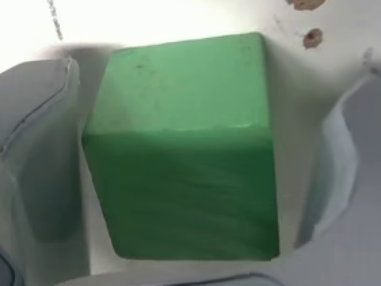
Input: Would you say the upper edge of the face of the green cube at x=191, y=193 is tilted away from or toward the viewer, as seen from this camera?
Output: Toward
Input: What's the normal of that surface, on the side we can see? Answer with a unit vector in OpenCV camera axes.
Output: (-0.07, 0.58, -0.81)
